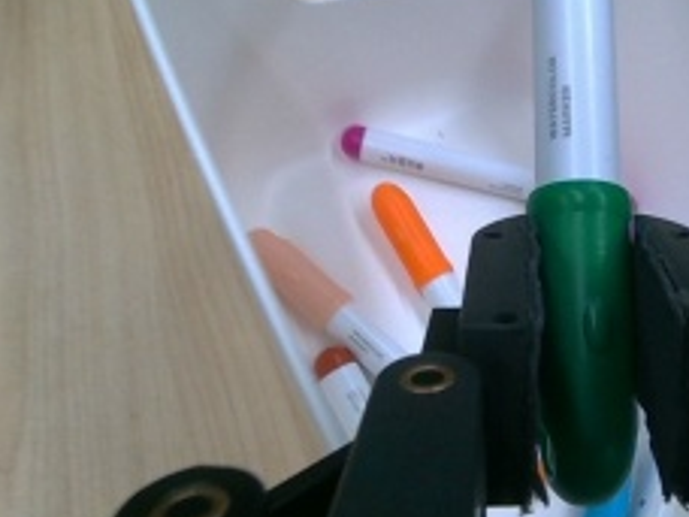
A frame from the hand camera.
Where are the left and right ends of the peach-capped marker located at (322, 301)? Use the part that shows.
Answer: (250, 233) and (392, 367)
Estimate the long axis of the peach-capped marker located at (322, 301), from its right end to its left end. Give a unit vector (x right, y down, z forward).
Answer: x=-0.71, y=-0.70, z=0.09
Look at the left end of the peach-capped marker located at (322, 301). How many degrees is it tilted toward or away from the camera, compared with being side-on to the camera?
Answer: away by 4°
